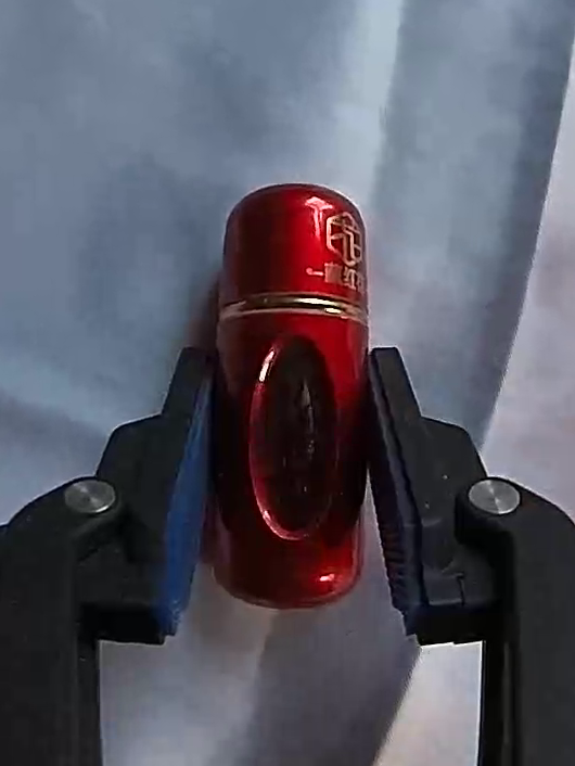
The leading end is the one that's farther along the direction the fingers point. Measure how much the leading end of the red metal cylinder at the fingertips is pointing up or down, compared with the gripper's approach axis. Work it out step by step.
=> Ends: upper (x=293, y=184); lower (x=288, y=607)
Axis, lower to upper (right, down, forward): [0.01, -1.00, 0.09]
Fingers: [0.00, -0.51, 0.86]
Result: 54° up.
